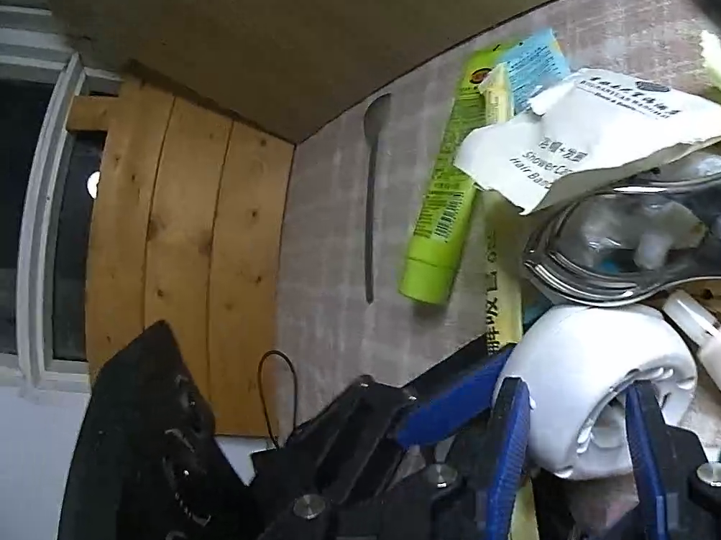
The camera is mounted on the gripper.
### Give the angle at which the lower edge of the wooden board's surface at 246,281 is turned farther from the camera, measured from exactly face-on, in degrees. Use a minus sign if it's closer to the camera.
2

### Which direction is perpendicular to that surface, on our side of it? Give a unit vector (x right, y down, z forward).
[0.30, 0.01, -0.95]

